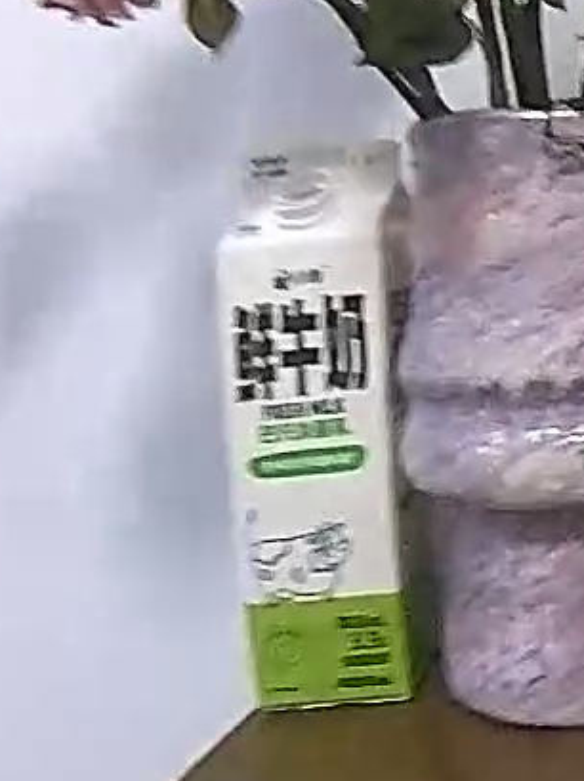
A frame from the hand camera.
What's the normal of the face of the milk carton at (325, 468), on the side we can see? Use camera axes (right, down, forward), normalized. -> (-0.30, 0.16, -0.94)
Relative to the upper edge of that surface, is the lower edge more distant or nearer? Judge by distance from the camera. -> More distant.
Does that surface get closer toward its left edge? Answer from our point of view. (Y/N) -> N
